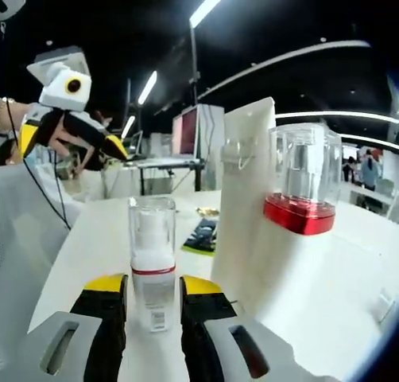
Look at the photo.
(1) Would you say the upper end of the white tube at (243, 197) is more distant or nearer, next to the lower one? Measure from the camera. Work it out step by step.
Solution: Ends: upper (244, 95); lower (220, 298)
Axis, lower to upper (right, down, forward): [0.08, -0.99, -0.12]
Result: nearer
